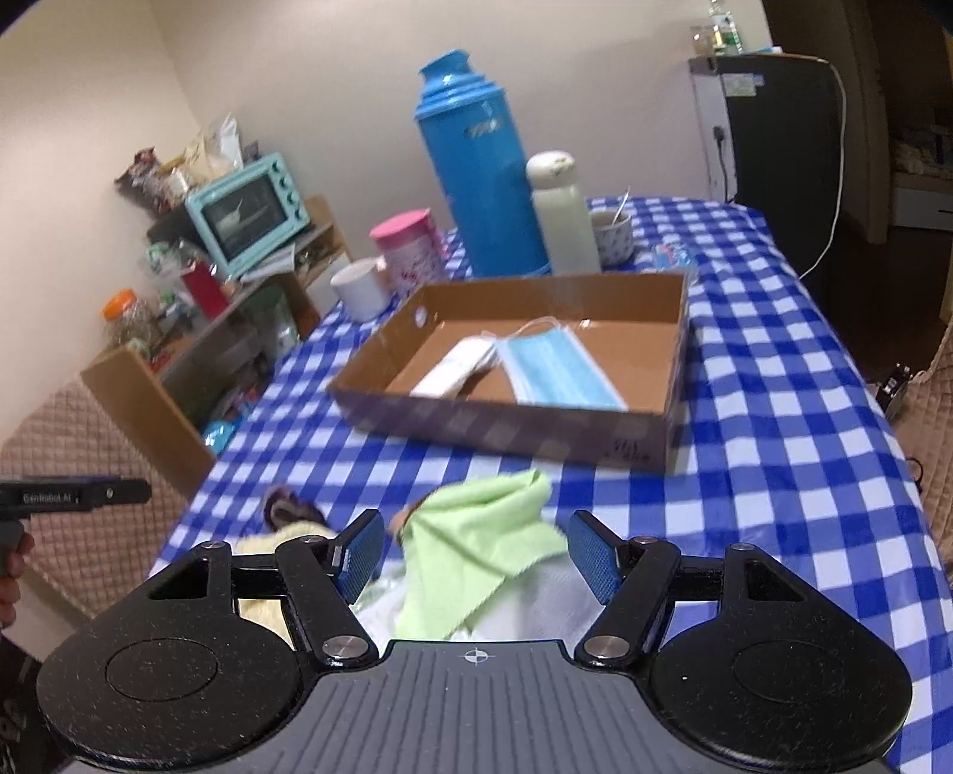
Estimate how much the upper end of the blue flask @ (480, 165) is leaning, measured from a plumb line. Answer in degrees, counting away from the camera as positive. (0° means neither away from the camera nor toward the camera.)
3
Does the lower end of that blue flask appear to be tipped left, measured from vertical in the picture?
No.
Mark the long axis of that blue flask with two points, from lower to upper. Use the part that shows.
(513, 281) and (445, 53)
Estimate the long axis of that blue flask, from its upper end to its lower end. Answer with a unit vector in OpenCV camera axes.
[0.27, 0.79, 0.55]
